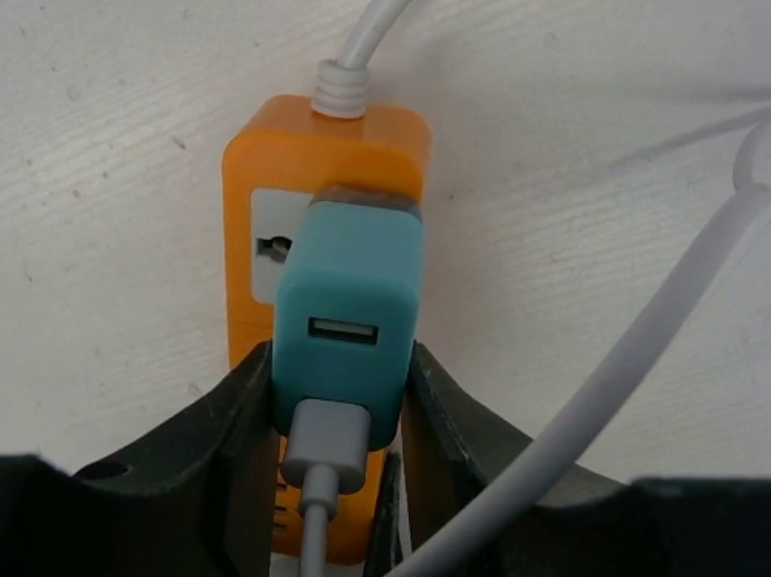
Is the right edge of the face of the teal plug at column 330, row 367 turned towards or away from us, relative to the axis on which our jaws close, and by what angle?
4° towards us

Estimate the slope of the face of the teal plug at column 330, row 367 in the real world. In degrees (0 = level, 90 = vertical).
6°

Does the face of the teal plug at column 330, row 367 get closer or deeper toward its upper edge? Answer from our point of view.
closer

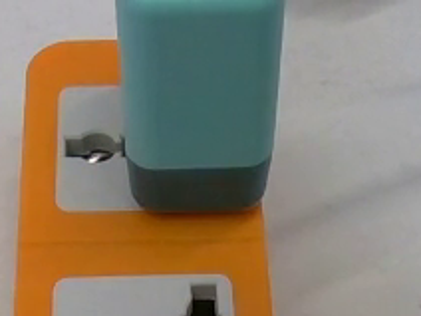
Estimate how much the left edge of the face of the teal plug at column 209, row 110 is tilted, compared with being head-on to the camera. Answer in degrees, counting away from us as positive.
-3

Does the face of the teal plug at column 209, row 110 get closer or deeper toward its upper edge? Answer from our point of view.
closer

